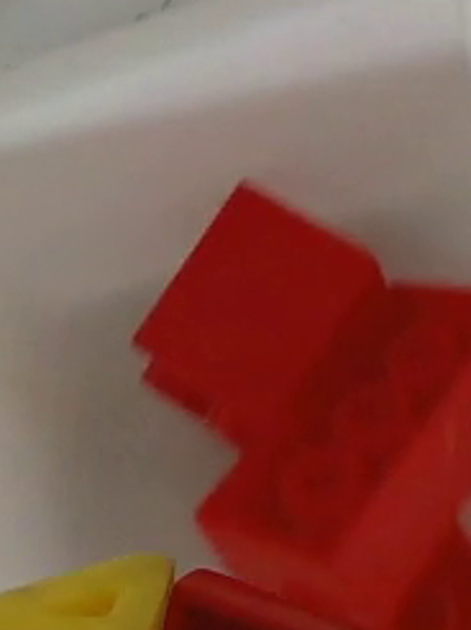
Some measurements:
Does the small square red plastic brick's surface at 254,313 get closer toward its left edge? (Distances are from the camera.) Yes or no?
No
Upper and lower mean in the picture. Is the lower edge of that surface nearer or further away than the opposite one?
Nearer
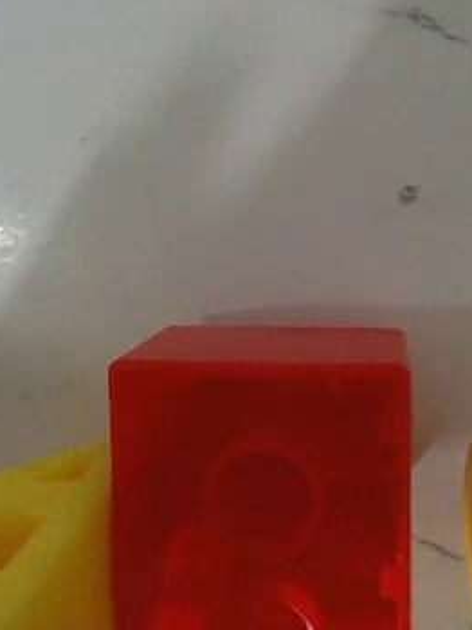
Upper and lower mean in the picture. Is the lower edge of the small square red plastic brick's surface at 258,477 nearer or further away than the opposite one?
Further away
